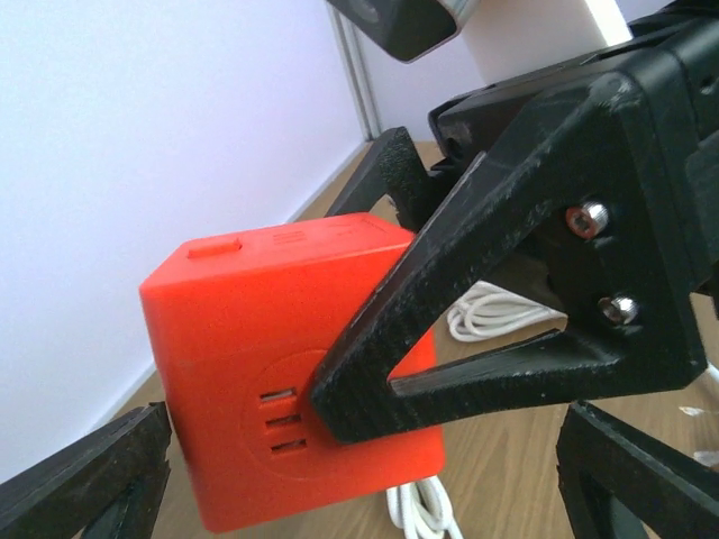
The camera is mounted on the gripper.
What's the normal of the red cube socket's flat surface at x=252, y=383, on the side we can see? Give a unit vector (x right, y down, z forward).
[0.22, 0.24, -0.95]
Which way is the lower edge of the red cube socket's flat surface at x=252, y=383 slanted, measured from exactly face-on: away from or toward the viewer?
Away from the viewer.
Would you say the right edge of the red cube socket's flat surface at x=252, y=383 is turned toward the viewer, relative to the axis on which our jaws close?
No.
